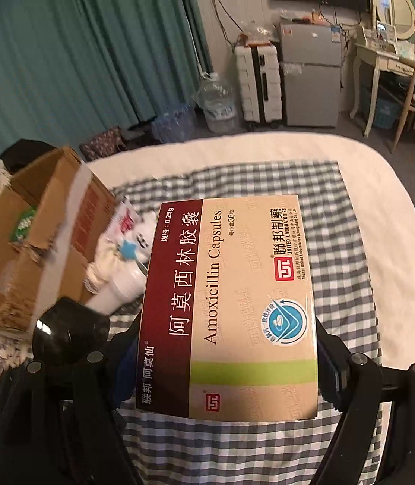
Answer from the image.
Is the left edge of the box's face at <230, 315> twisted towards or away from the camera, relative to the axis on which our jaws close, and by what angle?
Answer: Away by 6°.
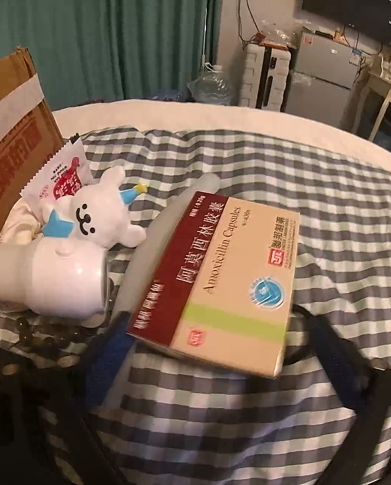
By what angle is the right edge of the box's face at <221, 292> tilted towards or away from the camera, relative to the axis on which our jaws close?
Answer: Away by 3°.
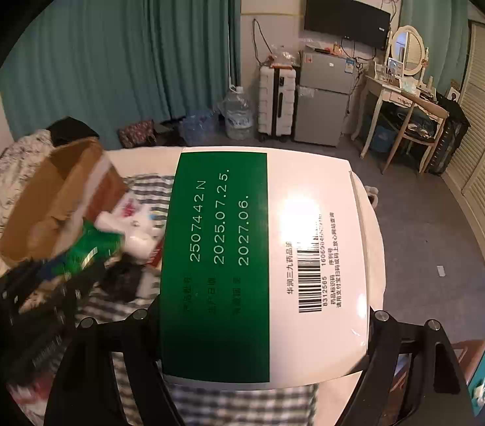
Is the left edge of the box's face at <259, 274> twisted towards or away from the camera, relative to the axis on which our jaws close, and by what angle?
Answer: Towards by 7°.
